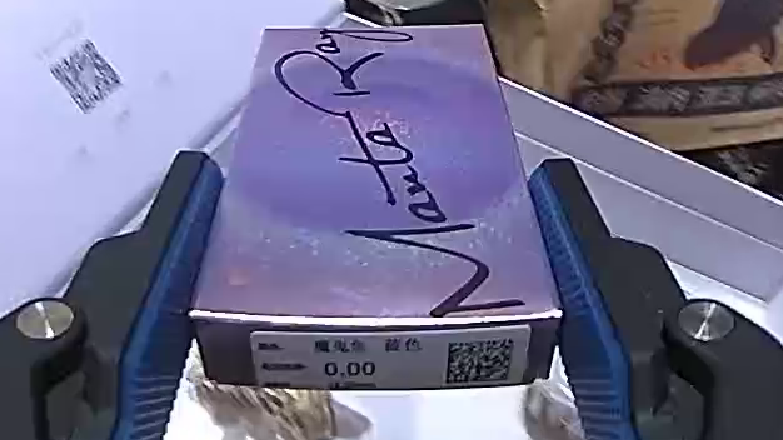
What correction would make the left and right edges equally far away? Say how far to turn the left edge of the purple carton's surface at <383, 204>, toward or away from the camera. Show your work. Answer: Normal (right, down, forward): (-0.01, -0.74, -0.67)
Result: Turn it 1 deg toward the camera.
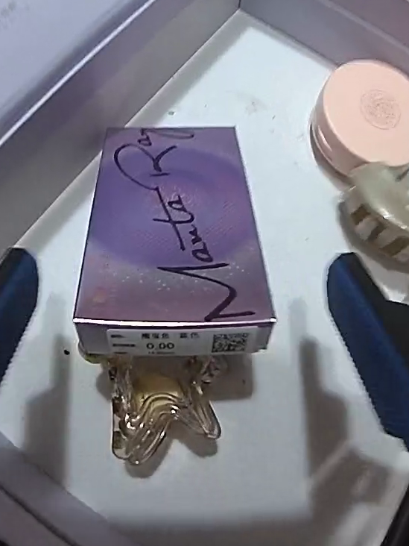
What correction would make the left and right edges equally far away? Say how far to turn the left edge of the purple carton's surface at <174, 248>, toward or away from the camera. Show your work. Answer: Normal (right, down, forward): (0.08, -0.60, -0.80)
Result: Turn it 2 deg away from the camera.
